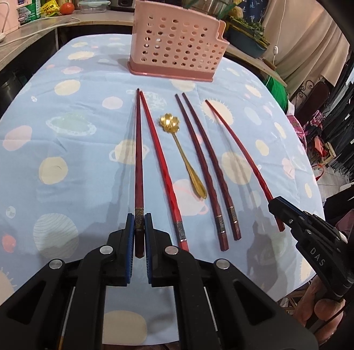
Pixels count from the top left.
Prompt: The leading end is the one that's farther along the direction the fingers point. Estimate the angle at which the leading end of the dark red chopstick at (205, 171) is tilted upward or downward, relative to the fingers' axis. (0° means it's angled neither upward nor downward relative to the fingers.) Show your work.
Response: Ends: upper (175, 94); lower (224, 250)
Axis, lower to upper (right, down, forward): x=-0.22, y=-0.89, z=0.39
Fingers: x=-0.23, y=-0.27, z=0.94
Result: upward by 49°

